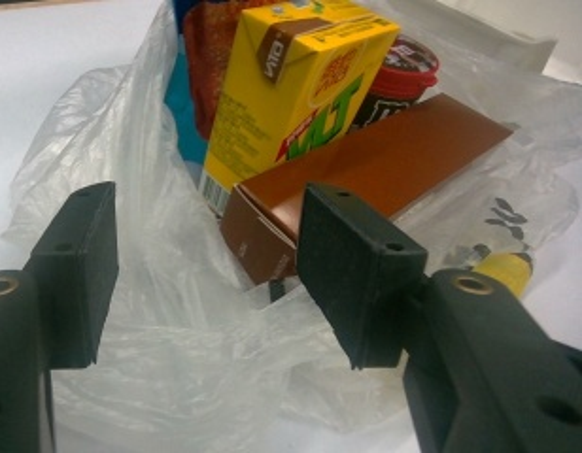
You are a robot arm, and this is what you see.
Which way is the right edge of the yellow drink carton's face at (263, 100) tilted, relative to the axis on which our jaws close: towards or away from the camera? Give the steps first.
Normal (right, down, forward): x=-0.53, y=0.44, z=-0.72
Line between the fingertips: x=0.97, y=0.00, z=0.26
Result: towards
